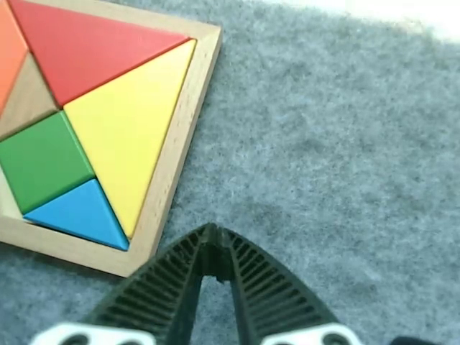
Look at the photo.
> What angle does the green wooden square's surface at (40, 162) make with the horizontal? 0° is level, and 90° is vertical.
1 deg
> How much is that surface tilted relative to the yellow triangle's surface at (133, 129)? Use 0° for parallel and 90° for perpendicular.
1 deg
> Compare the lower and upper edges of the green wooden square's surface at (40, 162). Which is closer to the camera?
lower
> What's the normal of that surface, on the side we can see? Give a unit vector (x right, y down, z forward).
(-0.03, -0.21, -0.98)
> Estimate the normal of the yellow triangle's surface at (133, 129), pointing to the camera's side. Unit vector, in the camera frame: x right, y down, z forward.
(-0.01, -0.21, -0.98)
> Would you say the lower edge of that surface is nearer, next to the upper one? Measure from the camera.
yes
